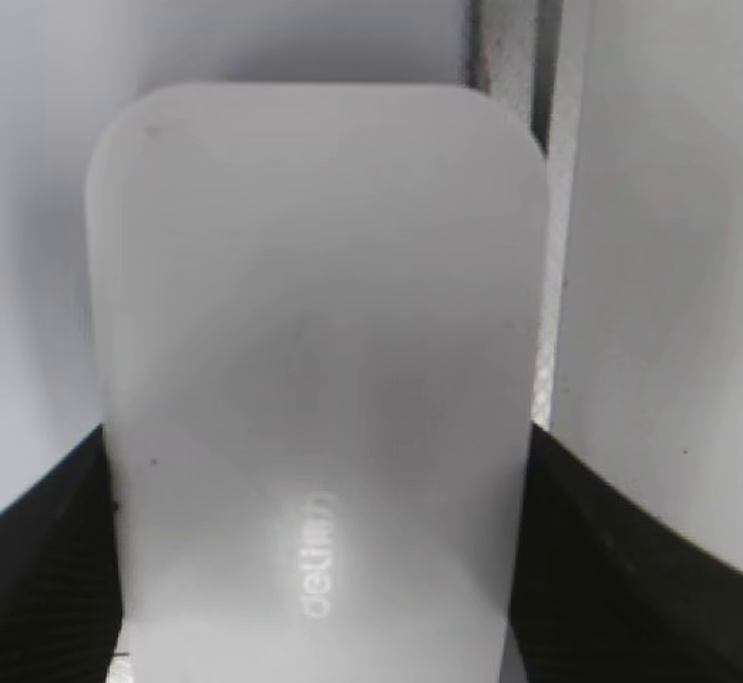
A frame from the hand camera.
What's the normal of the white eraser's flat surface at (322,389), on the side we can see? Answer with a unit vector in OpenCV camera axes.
[0.09, 0.34, -0.94]
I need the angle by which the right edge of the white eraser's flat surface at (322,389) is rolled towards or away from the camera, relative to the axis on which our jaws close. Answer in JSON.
{"direction": "none", "degrees": 0}
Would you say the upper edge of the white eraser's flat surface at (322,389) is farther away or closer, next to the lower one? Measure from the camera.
closer
